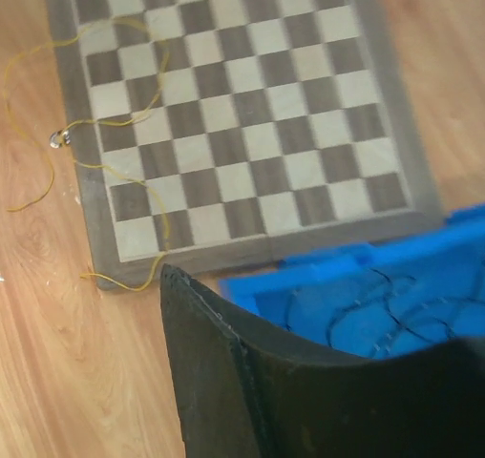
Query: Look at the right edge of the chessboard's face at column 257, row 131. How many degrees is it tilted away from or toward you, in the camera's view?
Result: 21 degrees away
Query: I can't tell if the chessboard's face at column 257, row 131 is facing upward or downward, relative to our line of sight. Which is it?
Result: up
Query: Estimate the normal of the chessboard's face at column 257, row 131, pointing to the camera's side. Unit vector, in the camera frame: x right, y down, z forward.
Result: (0.32, -0.13, -0.94)
